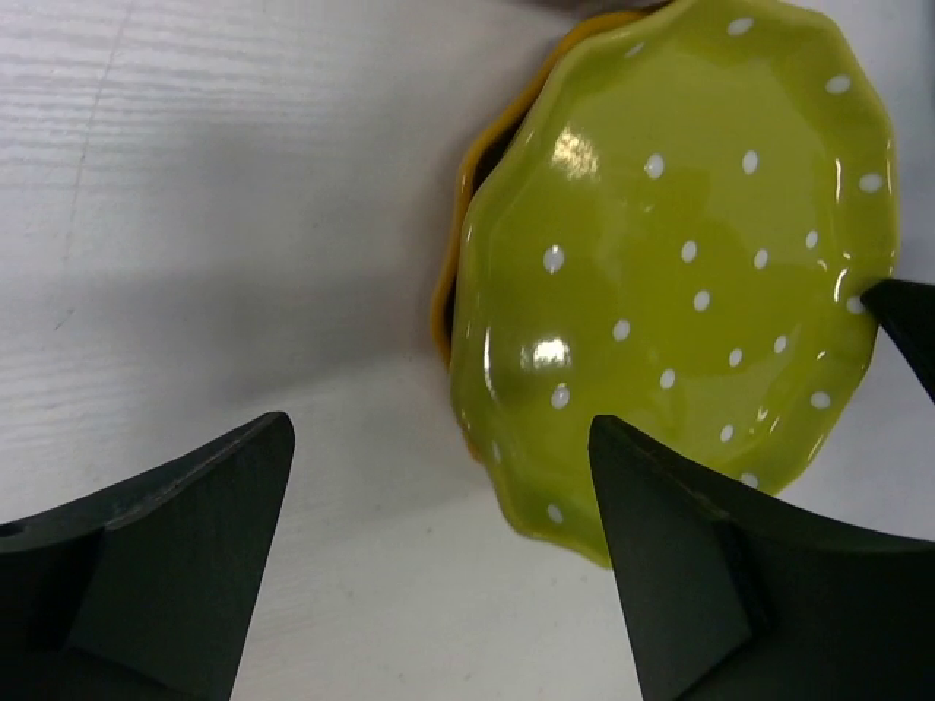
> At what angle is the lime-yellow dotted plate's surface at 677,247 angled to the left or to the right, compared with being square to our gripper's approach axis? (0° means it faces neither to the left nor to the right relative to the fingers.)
28° right
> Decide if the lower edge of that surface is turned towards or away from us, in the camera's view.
Away
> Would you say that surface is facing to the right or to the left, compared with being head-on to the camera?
Right
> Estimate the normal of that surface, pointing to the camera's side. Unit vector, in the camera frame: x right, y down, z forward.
[0.41, 0.27, -0.87]
